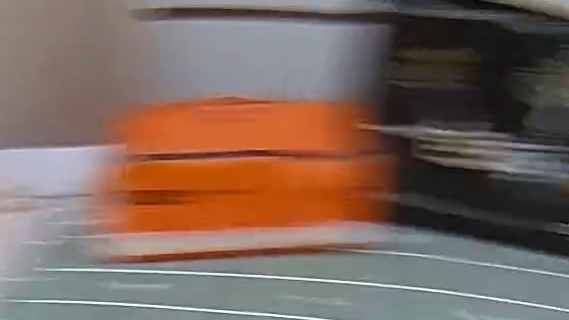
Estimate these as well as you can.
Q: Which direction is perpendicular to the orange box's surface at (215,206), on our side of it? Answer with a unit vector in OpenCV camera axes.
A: x=0.10, y=0.35, z=-0.93
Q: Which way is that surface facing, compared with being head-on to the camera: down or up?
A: Down
